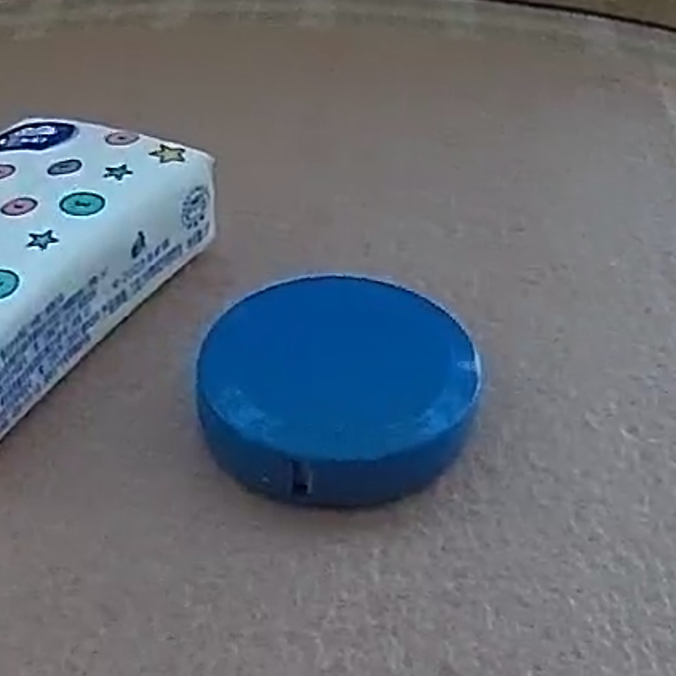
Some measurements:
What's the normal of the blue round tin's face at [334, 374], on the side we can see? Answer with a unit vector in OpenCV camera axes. [0.07, -0.75, -0.66]
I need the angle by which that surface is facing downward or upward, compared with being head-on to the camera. 46° up
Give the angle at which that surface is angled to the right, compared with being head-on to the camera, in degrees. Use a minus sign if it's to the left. 6
